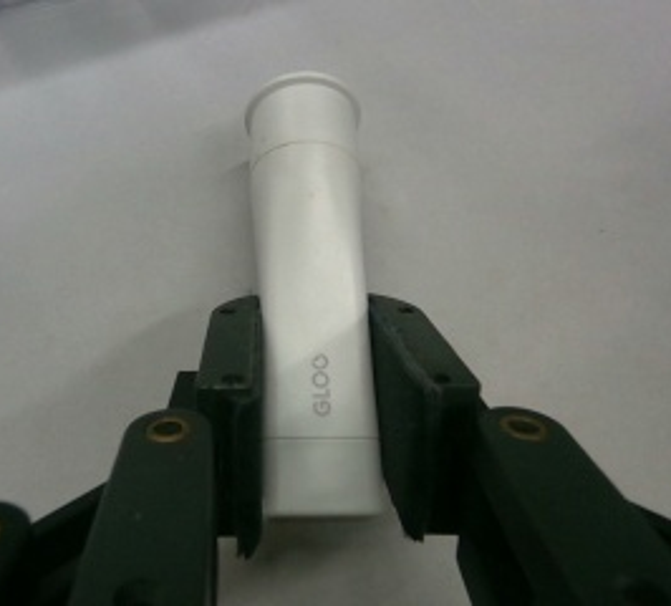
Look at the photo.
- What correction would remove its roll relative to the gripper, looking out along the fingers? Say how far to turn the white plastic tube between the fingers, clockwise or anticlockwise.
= Turn it 2° clockwise.
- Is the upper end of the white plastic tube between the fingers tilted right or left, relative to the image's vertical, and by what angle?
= 3° left.
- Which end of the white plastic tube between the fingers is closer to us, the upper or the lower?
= The lower end.
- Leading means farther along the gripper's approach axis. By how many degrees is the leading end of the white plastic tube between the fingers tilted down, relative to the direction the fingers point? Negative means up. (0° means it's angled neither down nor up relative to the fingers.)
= -55
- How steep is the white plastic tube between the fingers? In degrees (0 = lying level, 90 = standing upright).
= 9°.
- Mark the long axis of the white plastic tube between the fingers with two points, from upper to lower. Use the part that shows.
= 299,73 and 325,515
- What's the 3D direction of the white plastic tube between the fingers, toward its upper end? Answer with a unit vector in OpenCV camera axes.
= (-0.07, -0.95, 0.30)
